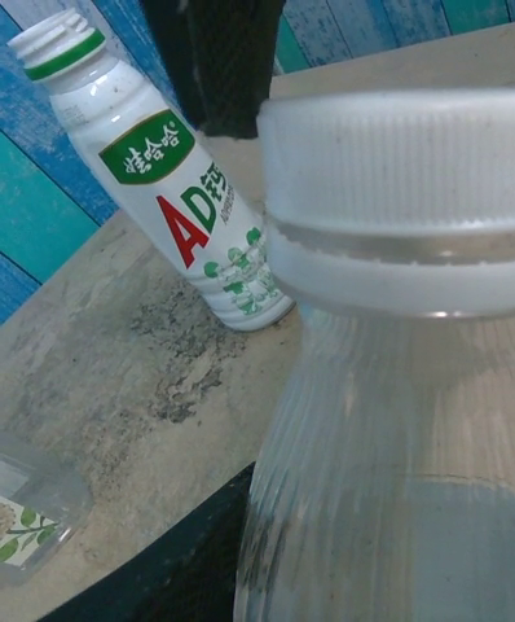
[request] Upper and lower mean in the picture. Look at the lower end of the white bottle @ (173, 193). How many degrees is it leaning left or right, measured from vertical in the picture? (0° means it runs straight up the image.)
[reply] 39° right
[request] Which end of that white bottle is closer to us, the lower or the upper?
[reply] Upper
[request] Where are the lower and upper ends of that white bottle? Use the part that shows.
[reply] (275, 321) and (38, 23)
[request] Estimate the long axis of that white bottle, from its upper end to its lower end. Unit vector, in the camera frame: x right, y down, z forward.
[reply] (0.53, 0.68, 0.50)
